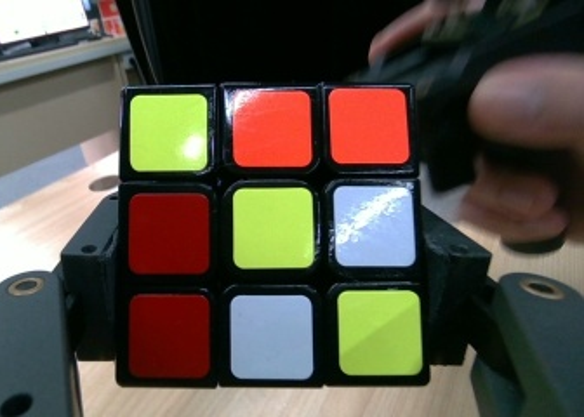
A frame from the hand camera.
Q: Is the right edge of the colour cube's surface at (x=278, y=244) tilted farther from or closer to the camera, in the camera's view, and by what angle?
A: 5 degrees farther from the camera
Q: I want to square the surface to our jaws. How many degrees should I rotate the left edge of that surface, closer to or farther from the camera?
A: turn it 5 degrees closer to the camera
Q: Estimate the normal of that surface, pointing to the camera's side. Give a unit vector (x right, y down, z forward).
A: (0.12, -0.06, -0.99)
